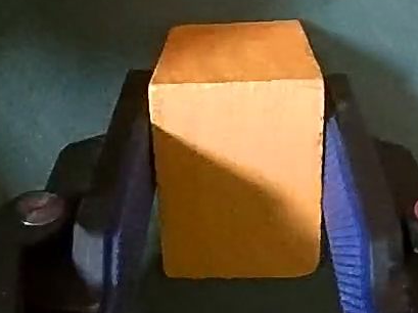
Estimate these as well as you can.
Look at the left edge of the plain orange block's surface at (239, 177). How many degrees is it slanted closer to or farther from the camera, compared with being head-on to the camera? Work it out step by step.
Normal (right, down, forward): [-0.06, 0.49, -0.87]
Result: 1 degree farther
